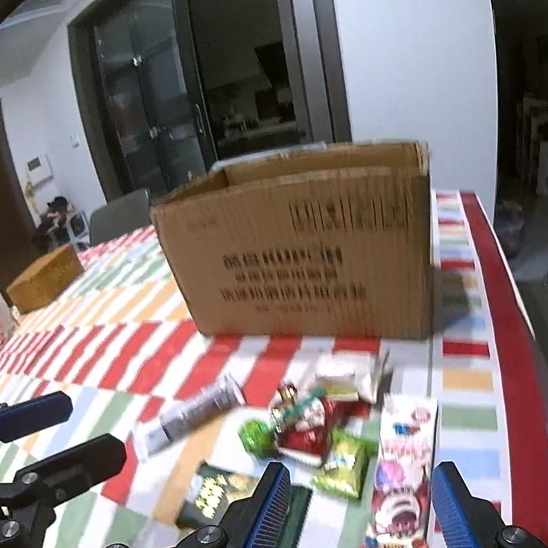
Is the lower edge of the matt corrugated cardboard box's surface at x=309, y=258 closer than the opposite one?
nope
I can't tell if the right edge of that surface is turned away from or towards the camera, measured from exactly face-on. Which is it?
towards
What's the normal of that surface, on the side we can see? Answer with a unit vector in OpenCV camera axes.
[-0.35, 0.54, -0.77]
